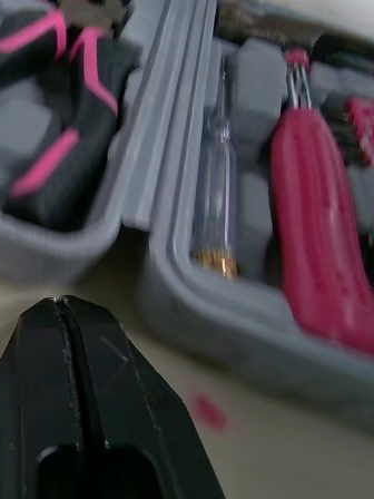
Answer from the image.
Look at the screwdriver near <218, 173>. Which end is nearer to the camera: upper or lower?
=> The lower end
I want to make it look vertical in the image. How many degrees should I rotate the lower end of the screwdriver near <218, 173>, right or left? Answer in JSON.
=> {"turn": "right", "degrees": 3}
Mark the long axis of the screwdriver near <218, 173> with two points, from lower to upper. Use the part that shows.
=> <212, 277> and <223, 59>
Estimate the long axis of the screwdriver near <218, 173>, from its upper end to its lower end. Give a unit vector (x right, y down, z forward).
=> (-0.07, 0.66, -0.75)
